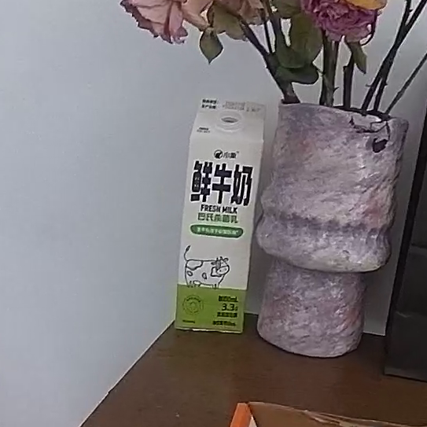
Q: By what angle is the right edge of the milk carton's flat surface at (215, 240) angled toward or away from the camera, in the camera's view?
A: 3 deg toward
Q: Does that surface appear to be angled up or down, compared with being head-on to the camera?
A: down
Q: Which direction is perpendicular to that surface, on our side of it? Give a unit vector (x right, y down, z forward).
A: [-0.06, 0.18, -0.98]
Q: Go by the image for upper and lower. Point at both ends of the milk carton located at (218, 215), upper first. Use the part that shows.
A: (236, 101) and (205, 330)
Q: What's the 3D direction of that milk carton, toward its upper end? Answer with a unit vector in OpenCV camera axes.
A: [0.12, -0.98, -0.18]
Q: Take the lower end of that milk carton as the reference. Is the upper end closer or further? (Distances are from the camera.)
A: closer
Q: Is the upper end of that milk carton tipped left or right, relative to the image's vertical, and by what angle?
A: 8 deg right
